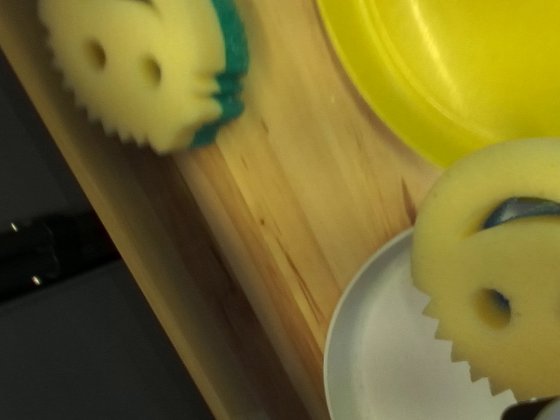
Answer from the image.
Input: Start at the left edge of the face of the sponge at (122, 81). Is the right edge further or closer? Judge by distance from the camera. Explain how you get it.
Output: Normal (right, down, forward): [-0.54, 0.24, -0.81]
Result: Closer.
